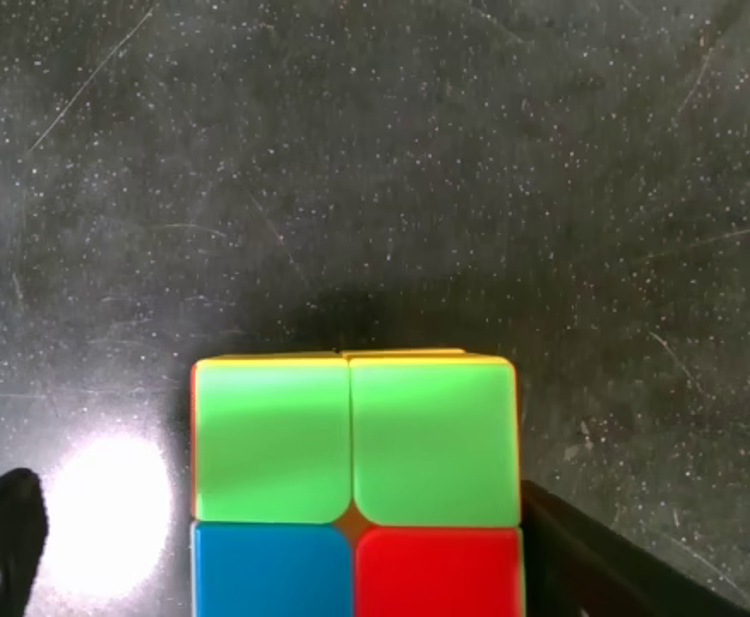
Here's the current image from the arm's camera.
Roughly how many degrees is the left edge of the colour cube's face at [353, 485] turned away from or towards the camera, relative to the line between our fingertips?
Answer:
6 degrees away
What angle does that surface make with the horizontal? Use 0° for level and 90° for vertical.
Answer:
0 degrees
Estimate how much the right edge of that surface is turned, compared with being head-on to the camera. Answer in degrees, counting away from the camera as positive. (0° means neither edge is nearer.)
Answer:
2
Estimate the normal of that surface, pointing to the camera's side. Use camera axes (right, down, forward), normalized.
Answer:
[0.07, -0.05, -1.00]
